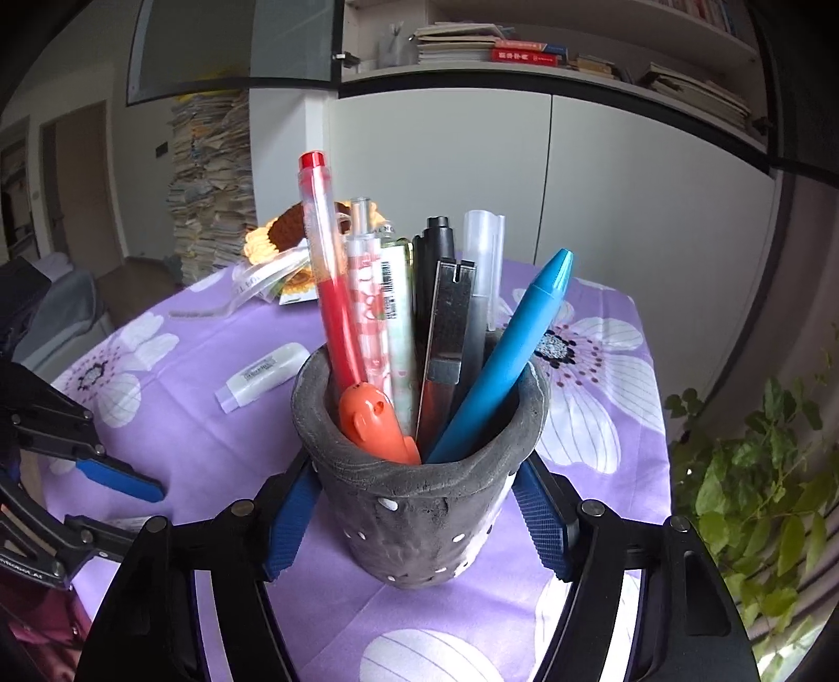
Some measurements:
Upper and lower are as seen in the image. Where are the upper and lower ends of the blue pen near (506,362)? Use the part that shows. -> (567,250) and (437,471)
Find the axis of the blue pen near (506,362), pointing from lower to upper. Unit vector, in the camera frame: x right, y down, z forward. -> x=0.42, y=-0.86, z=-0.30
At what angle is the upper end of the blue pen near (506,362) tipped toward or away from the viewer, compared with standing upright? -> away by 21°
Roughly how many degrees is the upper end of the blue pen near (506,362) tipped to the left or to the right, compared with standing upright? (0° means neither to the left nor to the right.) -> right by 19°
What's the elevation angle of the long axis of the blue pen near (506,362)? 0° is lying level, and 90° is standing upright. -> 63°
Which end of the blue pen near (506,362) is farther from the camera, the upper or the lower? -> lower
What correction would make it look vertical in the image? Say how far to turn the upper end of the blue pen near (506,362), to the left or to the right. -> turn it left by 30°
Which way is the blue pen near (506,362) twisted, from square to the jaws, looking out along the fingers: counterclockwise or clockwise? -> CW
